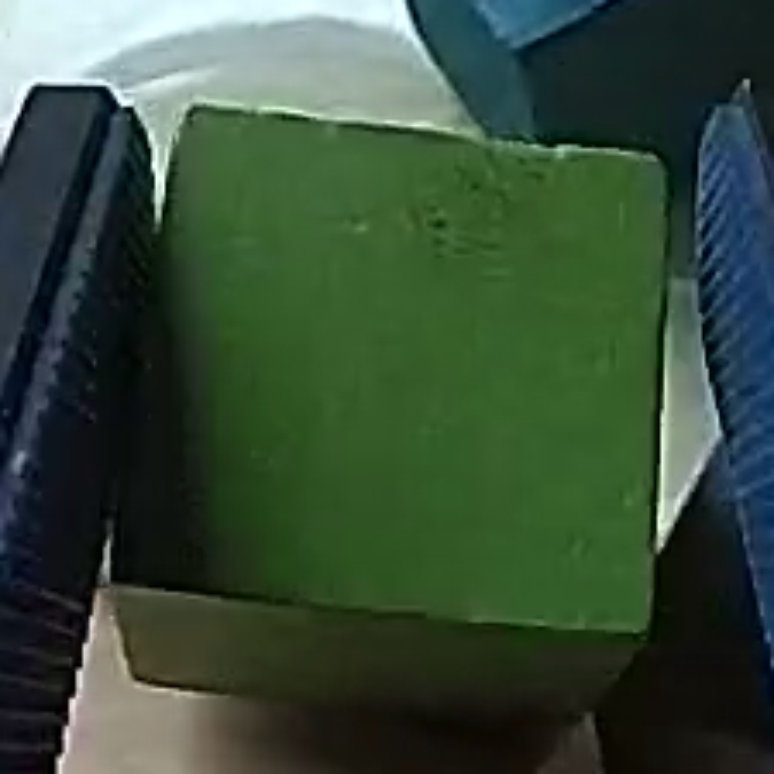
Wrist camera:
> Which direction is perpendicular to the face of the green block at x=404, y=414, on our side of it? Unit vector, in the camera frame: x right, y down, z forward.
[-0.05, -0.12, -0.99]
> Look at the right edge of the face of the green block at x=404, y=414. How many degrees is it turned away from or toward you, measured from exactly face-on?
3 deg toward
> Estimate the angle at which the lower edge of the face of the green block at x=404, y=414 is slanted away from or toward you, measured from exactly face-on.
6 deg toward
